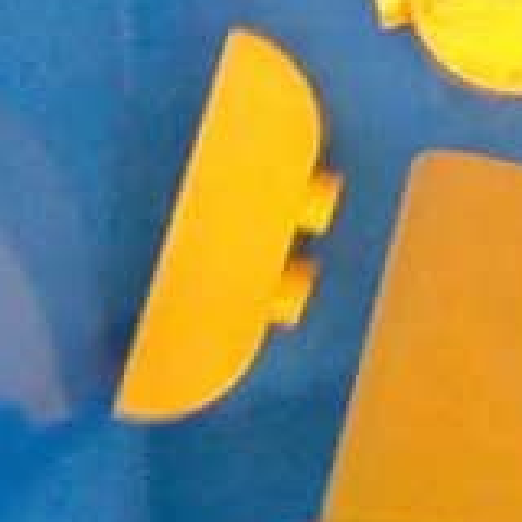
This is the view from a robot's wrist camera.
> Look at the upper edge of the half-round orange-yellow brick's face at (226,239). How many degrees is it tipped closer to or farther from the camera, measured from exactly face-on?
Closer by 5 deg.
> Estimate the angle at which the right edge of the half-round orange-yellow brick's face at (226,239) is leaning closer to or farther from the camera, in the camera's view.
Closer by 5 deg.
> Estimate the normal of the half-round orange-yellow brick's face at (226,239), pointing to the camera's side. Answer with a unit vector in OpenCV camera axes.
x=-0.07, y=0.11, z=-0.99
